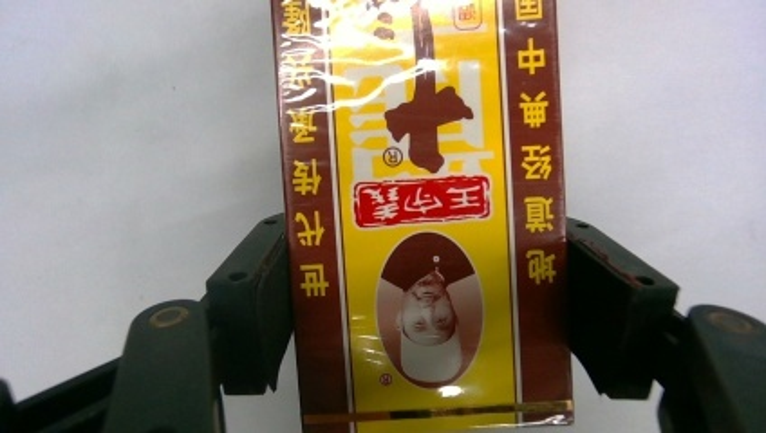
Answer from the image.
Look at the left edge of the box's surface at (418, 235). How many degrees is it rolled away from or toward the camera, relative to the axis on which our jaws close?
0 degrees.
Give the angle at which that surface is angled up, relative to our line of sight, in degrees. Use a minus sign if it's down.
-8
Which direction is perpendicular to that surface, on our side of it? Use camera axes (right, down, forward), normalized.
x=0.00, y=0.09, z=-1.00
